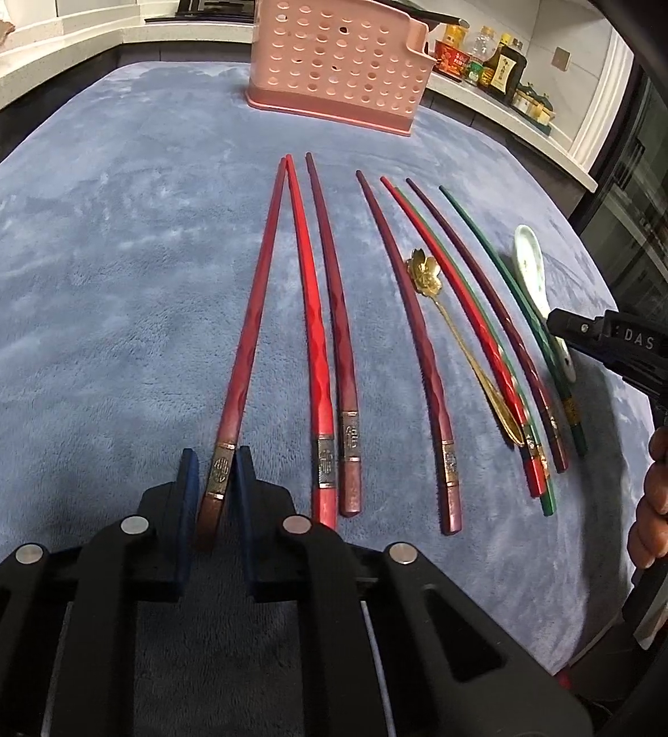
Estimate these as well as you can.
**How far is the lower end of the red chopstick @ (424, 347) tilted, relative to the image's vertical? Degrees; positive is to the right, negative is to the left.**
15

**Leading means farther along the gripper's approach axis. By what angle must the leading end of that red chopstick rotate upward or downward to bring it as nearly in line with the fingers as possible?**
turn it downward by 47°

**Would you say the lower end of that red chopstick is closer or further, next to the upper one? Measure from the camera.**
closer

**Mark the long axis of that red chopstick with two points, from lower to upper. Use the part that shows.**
(452, 534) and (357, 171)

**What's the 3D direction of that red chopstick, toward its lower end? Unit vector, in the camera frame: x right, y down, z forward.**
x=0.11, y=0.89, z=-0.45

